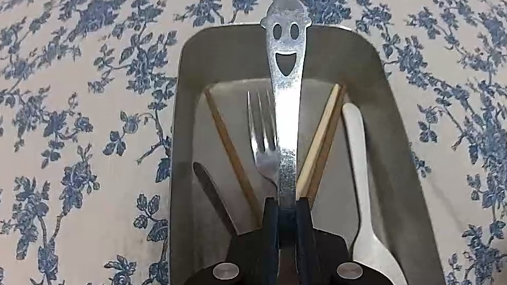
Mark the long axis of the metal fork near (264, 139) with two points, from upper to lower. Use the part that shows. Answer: (258, 89) and (270, 190)
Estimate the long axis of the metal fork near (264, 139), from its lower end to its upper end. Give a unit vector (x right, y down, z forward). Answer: (-0.08, -0.87, 0.48)
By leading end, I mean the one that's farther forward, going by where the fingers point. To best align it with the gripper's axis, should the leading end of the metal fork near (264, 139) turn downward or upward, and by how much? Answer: Turn it down by 43 degrees
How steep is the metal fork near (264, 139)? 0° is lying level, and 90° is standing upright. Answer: 0 degrees
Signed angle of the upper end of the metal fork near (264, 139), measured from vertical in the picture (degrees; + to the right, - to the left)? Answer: -7
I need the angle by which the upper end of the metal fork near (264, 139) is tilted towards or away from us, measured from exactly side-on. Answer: Away by 30 degrees
